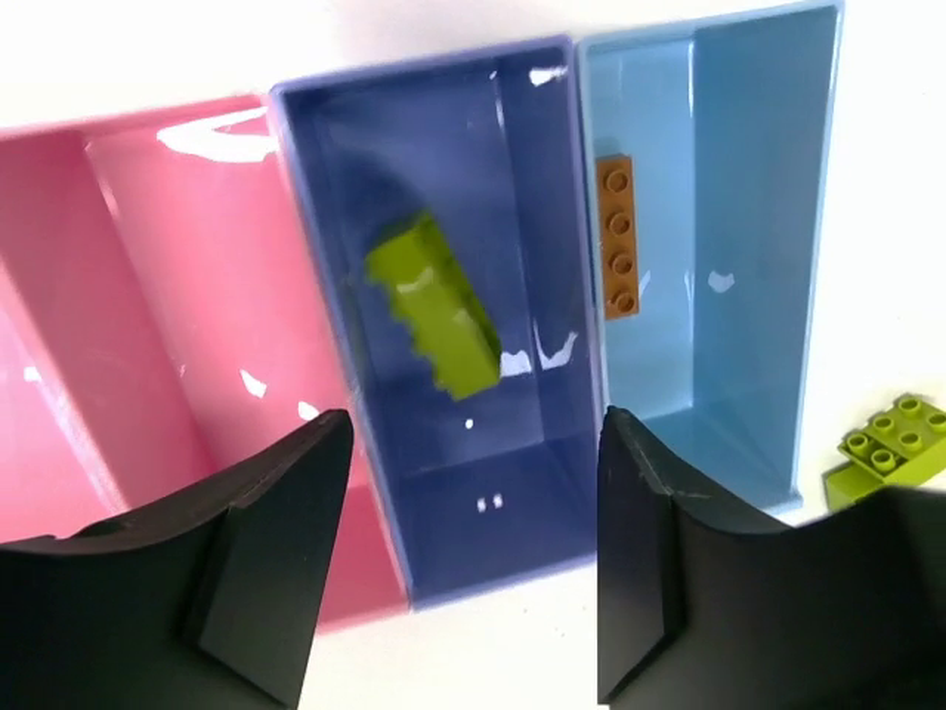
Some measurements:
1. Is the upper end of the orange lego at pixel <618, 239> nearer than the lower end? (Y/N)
Y
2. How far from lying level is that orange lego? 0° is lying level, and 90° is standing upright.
2 degrees
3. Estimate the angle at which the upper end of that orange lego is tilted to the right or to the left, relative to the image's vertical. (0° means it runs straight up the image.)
2 degrees left
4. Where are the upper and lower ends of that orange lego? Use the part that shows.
<614, 156> and <621, 319>
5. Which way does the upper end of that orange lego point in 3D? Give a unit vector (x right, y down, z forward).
(-0.14, -0.92, -0.38)
